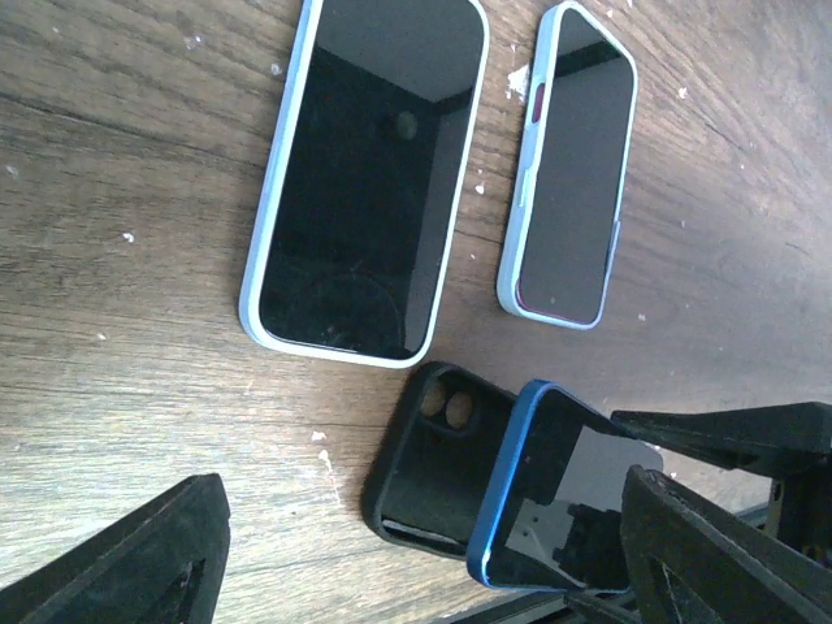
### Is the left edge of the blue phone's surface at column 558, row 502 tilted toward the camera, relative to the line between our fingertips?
yes

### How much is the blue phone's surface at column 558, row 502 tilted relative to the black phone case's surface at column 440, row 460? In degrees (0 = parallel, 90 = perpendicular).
7°

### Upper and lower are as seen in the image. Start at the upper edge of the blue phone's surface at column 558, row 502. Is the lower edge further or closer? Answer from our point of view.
further

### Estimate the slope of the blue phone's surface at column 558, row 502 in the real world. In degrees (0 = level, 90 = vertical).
7°

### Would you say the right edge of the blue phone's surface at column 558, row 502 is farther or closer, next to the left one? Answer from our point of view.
farther

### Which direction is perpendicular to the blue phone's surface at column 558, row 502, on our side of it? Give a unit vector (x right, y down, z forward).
[0.69, 0.12, -0.71]

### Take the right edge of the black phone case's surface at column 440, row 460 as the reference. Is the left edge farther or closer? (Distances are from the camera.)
closer

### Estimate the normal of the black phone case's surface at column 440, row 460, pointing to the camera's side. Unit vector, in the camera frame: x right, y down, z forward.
[0.62, 0.06, -0.78]

